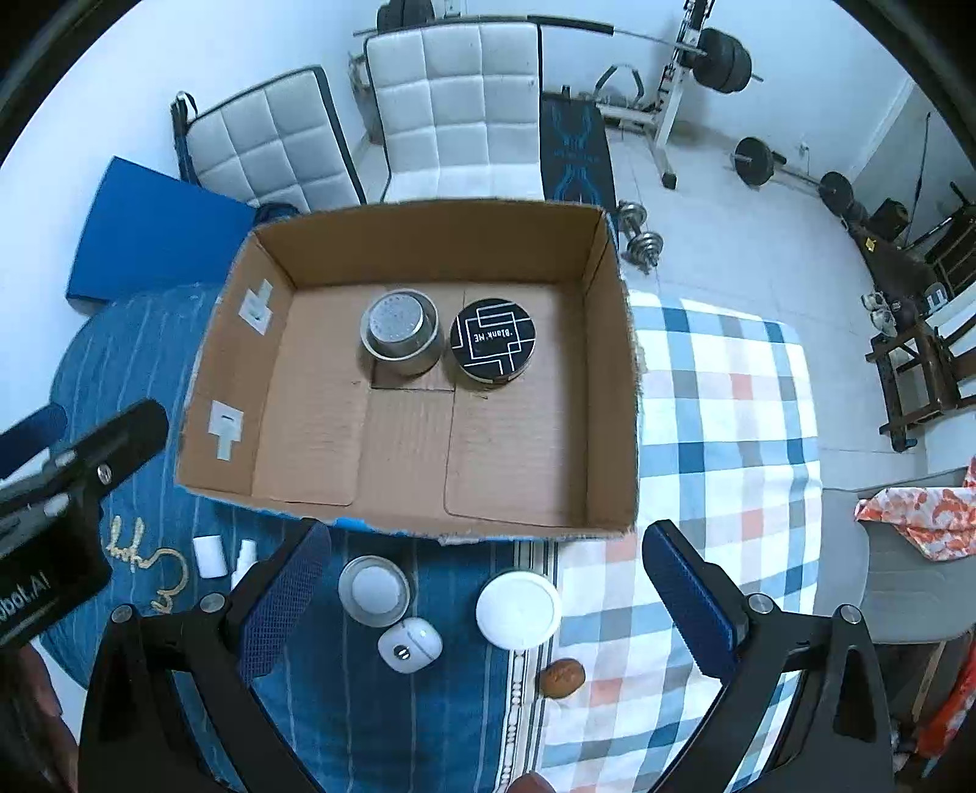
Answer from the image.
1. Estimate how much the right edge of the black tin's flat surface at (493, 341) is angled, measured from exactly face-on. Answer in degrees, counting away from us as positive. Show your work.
Normal (right, down, forward): (-0.06, -0.21, -0.98)
Result: -3
